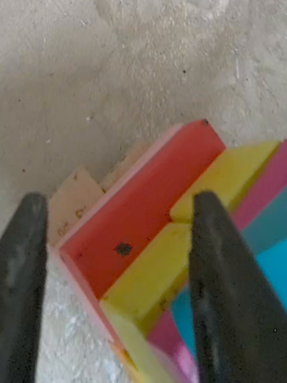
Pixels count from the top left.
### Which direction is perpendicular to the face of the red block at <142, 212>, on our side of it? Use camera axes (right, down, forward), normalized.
[0.26, -0.12, -0.96]

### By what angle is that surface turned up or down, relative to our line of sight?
Up by 5 degrees.

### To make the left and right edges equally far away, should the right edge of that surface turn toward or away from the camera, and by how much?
Turn it toward the camera by 15 degrees.

